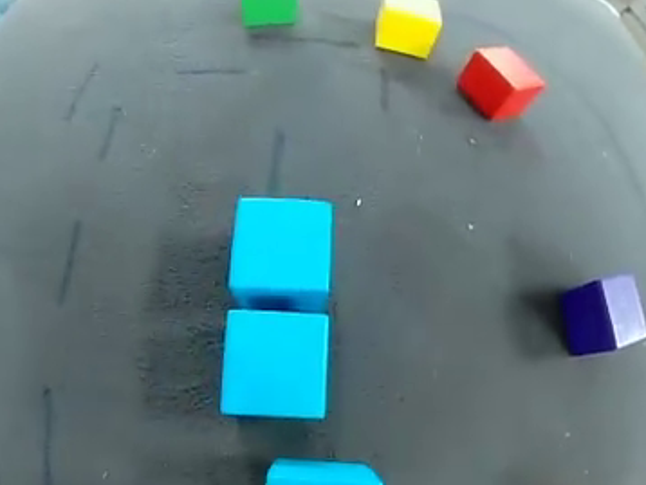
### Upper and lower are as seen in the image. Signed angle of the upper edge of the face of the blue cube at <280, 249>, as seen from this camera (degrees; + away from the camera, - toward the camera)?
22

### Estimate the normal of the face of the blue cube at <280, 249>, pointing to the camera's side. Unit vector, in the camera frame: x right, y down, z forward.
(0.10, -0.39, -0.91)

